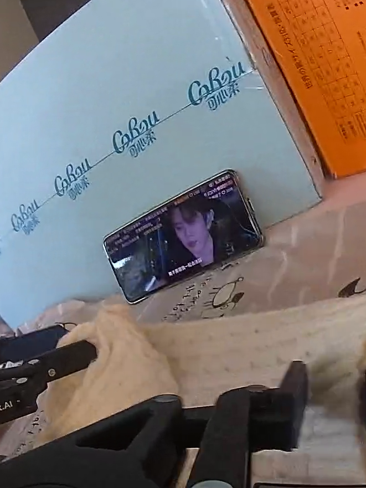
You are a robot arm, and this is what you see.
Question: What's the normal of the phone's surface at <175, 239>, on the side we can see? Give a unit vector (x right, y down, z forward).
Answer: x=-0.45, y=0.11, z=-0.89

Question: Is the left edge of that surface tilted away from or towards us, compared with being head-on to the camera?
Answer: away from us

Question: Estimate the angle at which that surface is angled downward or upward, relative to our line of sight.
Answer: downward by 6°

